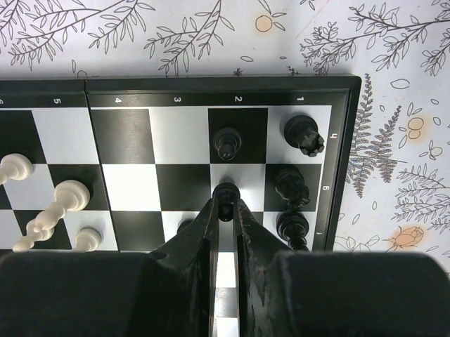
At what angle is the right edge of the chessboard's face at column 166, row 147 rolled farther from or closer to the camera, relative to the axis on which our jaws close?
Closer to the camera by 2°.

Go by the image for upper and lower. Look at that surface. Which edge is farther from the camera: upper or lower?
The lower edge.

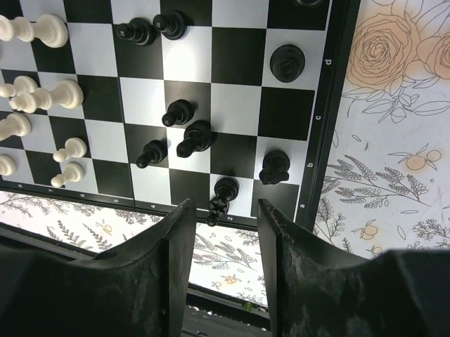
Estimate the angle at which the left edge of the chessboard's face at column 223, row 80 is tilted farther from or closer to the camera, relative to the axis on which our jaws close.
Farther from the camera by 12°.

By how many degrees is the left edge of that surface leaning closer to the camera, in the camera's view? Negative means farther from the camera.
-13

